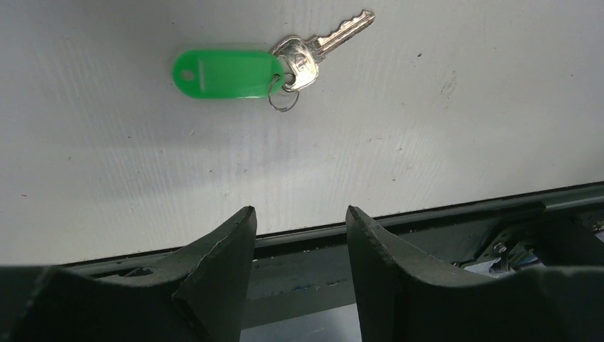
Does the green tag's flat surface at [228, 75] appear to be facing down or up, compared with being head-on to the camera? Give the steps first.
Normal (right, down, forward): x=0.24, y=0.67, z=-0.70
Result: down
